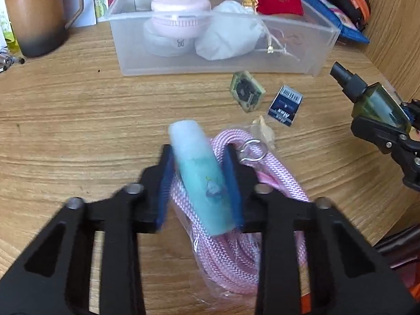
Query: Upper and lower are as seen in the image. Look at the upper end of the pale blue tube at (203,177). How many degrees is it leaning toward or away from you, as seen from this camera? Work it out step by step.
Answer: Ends: upper (180,120); lower (227,232)
Axis, lower to upper (right, down, forward): x=-0.38, y=-0.85, z=0.35
Result: Away by 18 degrees.
